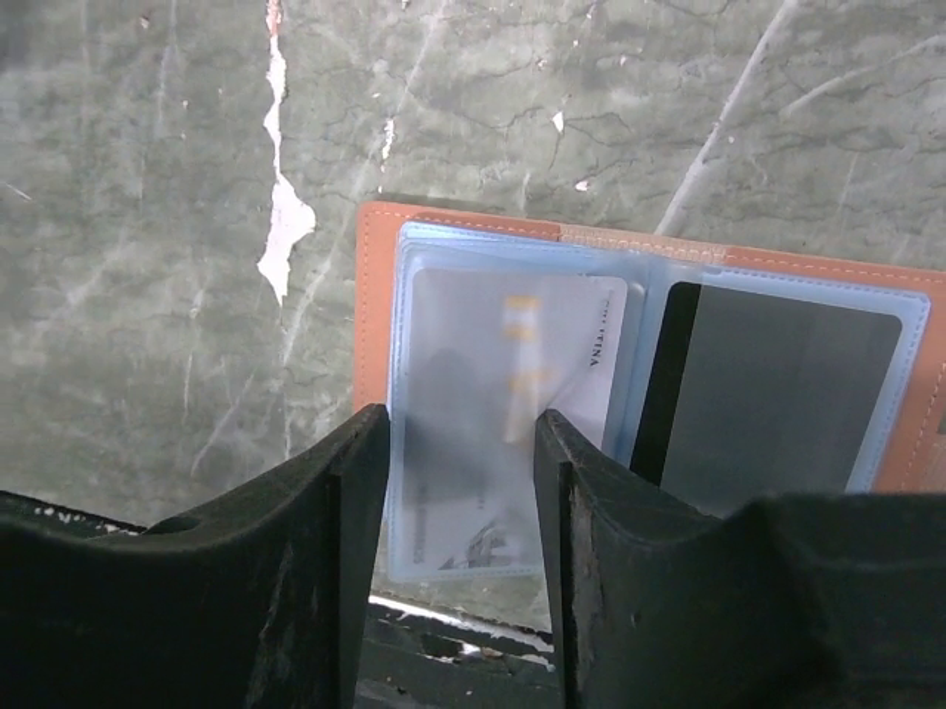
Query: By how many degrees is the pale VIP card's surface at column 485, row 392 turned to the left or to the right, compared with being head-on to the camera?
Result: To the right by 8°
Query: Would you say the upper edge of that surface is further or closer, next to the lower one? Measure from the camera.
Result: Closer
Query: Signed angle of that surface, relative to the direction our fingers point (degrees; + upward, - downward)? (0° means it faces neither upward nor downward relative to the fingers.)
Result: 31
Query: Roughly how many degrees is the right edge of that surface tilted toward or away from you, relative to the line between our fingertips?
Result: Away from me by 7°
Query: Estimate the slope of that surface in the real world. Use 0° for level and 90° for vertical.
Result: 22°
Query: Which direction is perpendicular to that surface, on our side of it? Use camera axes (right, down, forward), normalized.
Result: [0.11, 0.34, -0.94]
